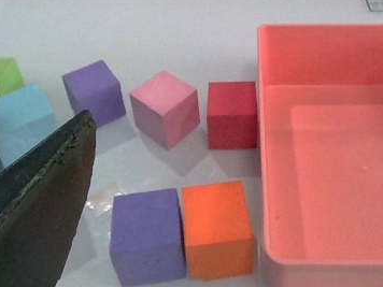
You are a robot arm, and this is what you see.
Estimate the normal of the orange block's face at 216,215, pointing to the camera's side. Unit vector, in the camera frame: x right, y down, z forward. [-0.08, -0.63, -0.77]
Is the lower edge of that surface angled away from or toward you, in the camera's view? Toward me
